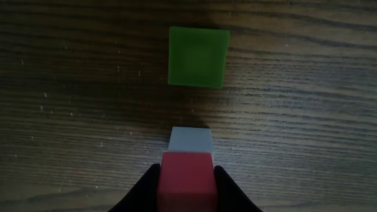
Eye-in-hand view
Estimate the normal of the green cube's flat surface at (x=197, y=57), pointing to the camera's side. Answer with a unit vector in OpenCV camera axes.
[-0.01, 0.36, -0.93]
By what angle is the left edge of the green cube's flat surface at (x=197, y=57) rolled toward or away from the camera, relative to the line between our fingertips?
2° toward the camera.
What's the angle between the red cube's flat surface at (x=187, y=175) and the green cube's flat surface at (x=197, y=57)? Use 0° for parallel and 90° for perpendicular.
83°.
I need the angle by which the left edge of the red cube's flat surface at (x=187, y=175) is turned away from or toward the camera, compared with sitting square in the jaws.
3° toward the camera.
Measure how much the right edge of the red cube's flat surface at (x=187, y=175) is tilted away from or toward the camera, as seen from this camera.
4° away from the camera.
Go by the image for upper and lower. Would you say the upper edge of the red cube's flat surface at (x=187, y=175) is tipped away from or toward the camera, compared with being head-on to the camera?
Away from the camera.
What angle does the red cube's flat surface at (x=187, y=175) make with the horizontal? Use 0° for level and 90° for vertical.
83°.
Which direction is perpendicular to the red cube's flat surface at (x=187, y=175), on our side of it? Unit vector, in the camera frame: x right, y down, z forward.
[0.05, -0.88, -0.48]
